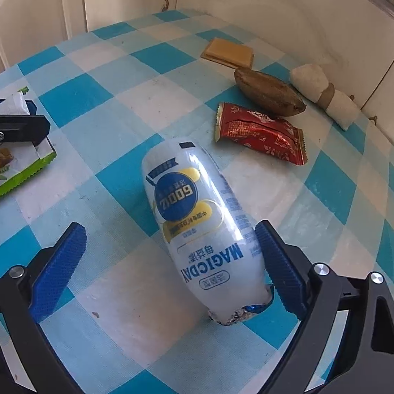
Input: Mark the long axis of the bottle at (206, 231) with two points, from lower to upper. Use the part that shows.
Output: (247, 320) and (163, 140)
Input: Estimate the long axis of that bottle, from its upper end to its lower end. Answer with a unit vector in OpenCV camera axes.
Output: [0.42, 0.88, -0.20]
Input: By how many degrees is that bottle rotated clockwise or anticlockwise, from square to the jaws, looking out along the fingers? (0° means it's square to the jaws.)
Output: anticlockwise by 29°
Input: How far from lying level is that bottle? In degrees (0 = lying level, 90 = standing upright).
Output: 6°
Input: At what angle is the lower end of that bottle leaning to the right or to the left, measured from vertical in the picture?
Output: right by 25°
